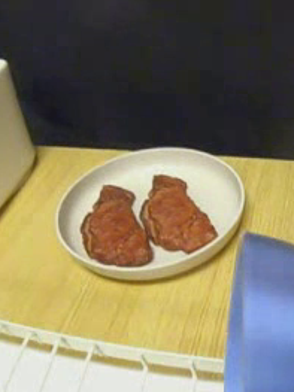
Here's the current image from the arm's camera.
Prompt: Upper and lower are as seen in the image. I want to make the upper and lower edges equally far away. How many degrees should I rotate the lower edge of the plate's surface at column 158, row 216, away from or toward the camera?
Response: Turn it away from the camera by 49°.

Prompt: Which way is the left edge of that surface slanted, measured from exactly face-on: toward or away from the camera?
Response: Away from the camera.

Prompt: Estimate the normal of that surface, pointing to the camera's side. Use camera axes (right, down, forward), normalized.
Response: [-0.20, -0.77, -0.60]

